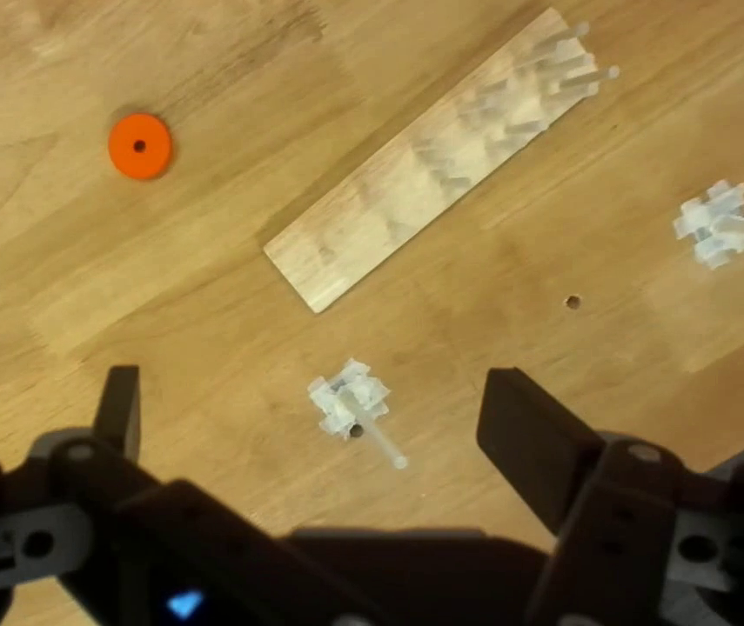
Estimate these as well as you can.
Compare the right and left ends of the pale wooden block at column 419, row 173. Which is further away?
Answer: The right end.
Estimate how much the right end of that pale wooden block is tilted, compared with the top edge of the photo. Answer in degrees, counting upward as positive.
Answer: 39
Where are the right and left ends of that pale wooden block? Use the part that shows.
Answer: column 583, row 39 and column 286, row 281
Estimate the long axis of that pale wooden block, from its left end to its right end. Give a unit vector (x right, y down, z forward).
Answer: [0.76, -0.63, 0.13]
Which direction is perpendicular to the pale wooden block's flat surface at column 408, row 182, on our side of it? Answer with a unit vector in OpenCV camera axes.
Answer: [0.30, 0.16, -0.94]
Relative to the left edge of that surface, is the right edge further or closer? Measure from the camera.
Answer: Further.
